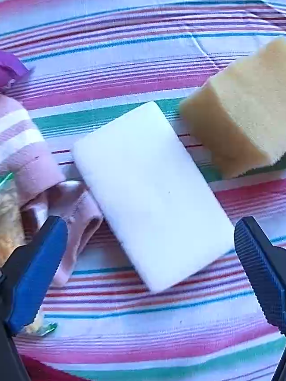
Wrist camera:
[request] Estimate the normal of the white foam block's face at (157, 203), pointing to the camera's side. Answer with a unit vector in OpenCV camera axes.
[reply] (-0.04, -0.03, -1.00)
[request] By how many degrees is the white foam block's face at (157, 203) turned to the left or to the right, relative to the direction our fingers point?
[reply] to the left by 1°
